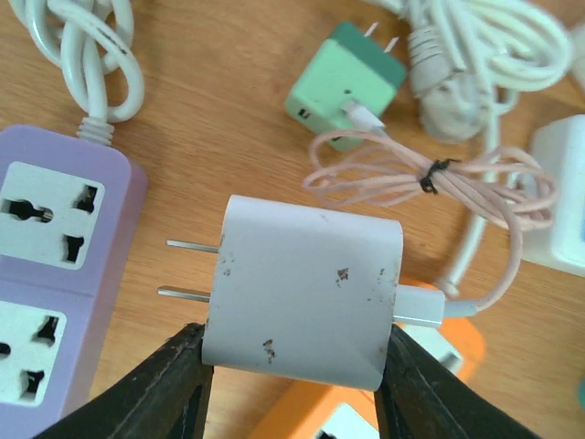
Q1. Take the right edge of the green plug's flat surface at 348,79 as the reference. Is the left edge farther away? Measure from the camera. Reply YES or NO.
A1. NO

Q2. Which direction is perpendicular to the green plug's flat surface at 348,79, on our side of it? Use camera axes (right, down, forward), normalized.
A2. [0.20, -0.03, -0.98]

